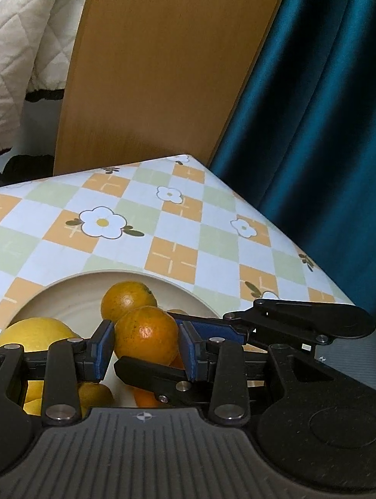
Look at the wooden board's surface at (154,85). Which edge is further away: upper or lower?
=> The lower edge
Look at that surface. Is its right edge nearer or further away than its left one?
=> Further away
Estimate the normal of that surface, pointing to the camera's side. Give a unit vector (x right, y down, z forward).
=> x=0.21, y=0.73, z=-0.65
